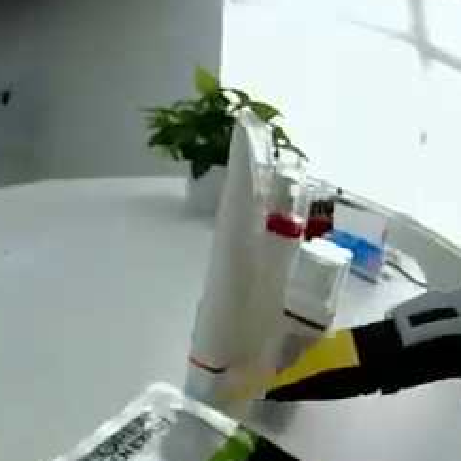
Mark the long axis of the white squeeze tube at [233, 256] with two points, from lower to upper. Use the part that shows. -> [198, 400] and [252, 113]
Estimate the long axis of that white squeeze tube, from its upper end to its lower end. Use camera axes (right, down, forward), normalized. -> (-0.20, 0.95, 0.22)
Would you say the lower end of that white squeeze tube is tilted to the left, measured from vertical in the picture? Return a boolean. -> True
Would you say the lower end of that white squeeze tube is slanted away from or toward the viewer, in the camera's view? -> Away.
